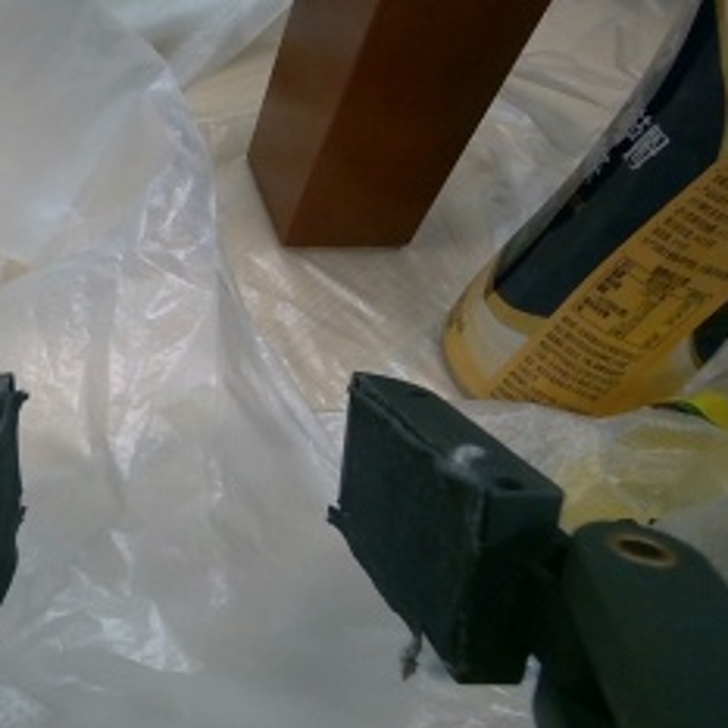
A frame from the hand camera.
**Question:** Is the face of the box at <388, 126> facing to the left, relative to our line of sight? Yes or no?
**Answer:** no

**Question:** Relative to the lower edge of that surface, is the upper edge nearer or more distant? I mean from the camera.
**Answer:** nearer

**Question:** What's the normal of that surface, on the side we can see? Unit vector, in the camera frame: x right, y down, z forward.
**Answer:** [0.31, 0.77, -0.55]

